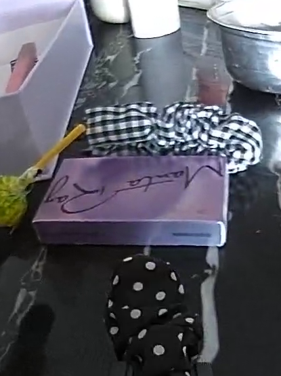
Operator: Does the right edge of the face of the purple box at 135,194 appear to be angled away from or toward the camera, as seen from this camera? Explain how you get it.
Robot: Normal (right, down, forward): x=-0.16, y=-0.76, z=-0.63
Result: Toward the camera
